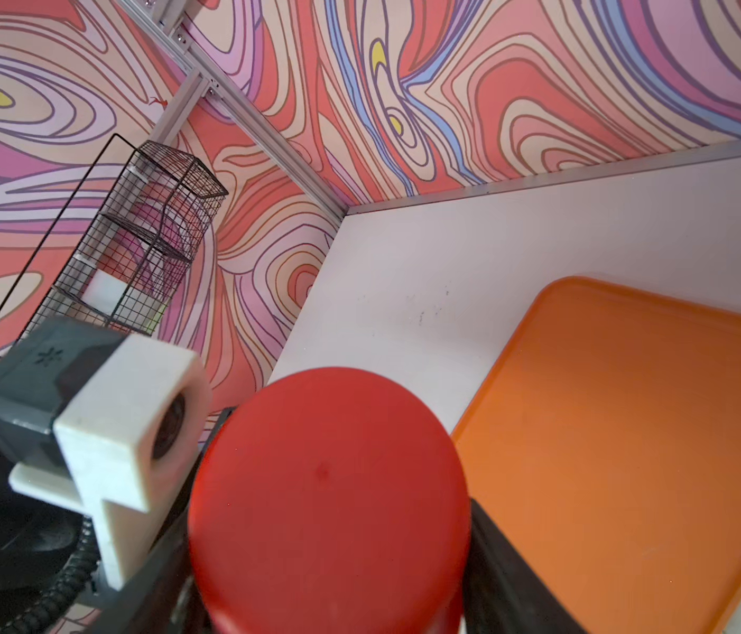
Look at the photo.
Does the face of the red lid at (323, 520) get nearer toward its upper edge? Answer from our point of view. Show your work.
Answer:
Normal (right, down, forward): [0.07, -0.63, -0.78]
Result: no
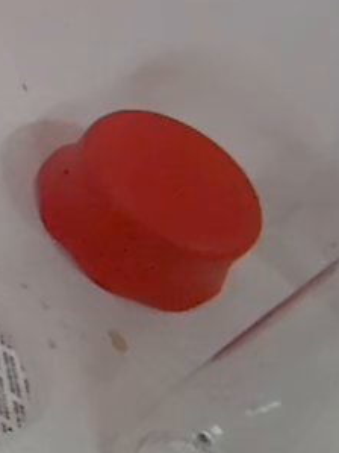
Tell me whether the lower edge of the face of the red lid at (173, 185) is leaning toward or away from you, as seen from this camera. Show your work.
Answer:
Normal (right, down, forward): [0.55, -0.56, -0.61]
Result: toward
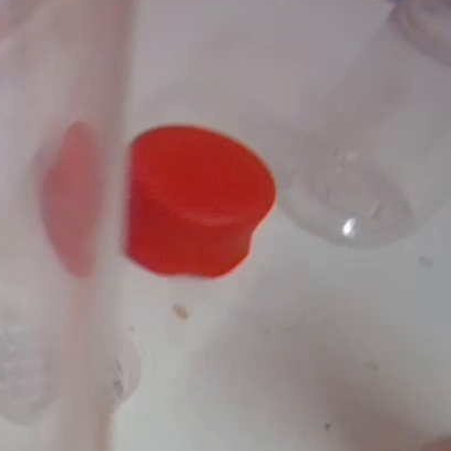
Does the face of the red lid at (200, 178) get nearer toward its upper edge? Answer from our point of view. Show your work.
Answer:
Normal (right, down, forward): [0.45, -0.69, -0.57]
Result: no
